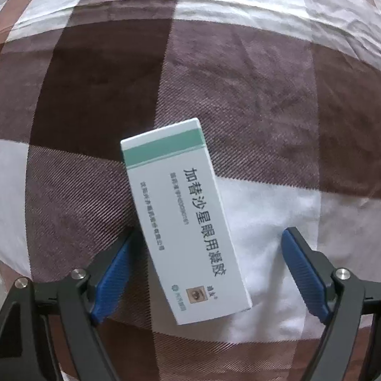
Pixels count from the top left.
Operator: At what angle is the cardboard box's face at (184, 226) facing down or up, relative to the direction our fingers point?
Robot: 23 degrees up
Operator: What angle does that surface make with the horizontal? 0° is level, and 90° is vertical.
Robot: 3 degrees
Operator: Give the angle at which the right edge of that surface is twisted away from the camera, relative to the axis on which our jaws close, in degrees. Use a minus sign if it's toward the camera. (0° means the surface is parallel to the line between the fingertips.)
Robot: 1
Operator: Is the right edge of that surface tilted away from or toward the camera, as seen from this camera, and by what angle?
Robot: 6 degrees toward
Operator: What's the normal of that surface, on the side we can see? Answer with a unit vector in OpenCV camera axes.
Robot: x=-0.07, y=-0.04, z=-1.00
